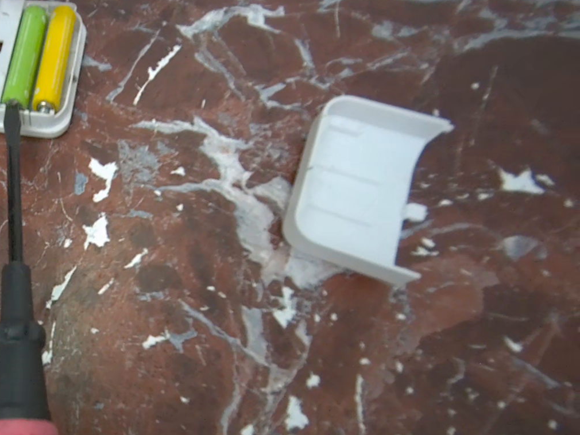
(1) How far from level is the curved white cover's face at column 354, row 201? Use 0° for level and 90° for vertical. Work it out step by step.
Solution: Normal (right, down, forward): (0.53, -0.39, -0.75)
Up: (0.45, -0.42, -0.79)
Result: 5 degrees
